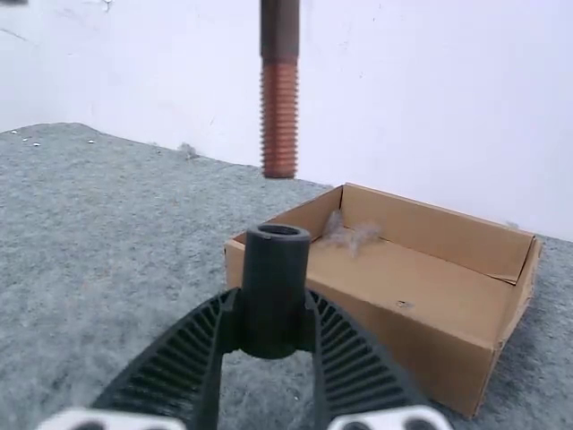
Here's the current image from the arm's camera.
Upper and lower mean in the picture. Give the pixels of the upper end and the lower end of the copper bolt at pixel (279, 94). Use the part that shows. (281, 0) and (277, 177)
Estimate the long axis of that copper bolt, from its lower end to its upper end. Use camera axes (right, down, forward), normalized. [0.02, -0.97, -0.22]
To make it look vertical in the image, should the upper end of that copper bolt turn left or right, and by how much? turn it left by 1 deg
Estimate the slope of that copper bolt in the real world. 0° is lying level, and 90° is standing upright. 78 deg
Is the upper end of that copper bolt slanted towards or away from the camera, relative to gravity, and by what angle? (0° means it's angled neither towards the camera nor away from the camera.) away from the camera by 12 deg
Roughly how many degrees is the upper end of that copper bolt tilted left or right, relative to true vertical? left by 1 deg
